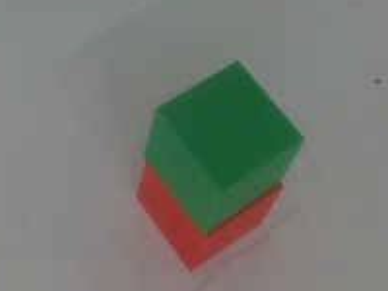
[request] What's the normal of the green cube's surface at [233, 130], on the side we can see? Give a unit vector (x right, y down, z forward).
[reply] [0.12, -0.41, -0.90]
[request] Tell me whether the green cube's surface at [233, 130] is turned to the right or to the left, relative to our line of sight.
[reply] right
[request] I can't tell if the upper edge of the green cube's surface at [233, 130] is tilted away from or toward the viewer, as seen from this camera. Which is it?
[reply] away
